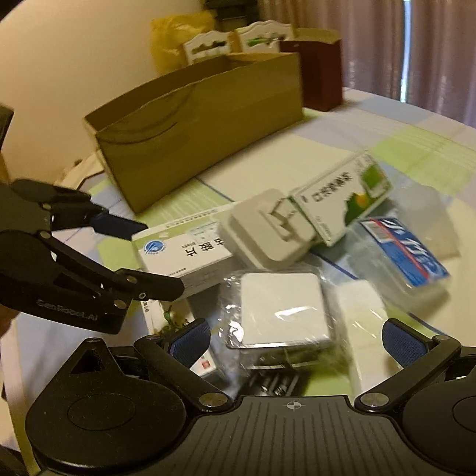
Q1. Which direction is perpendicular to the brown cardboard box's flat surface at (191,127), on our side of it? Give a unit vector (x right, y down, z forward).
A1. (0.61, 0.47, -0.64)

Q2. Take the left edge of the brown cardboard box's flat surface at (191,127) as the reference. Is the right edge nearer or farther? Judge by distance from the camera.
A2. farther

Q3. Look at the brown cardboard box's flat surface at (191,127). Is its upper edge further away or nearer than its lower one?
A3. nearer

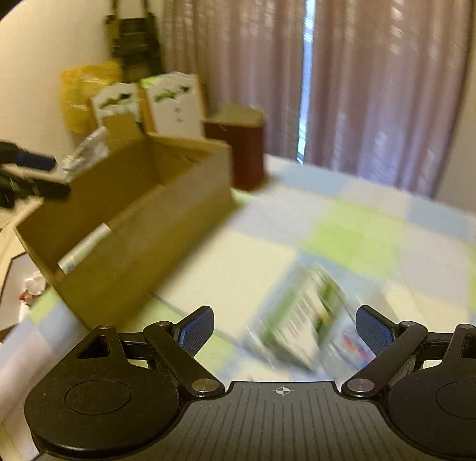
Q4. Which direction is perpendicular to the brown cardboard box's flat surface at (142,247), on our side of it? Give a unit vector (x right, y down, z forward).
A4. (0.85, 0.30, -0.44)

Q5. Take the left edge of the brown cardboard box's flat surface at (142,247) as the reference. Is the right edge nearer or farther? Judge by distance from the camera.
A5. farther

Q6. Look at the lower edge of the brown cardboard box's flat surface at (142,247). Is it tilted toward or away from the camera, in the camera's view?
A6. away

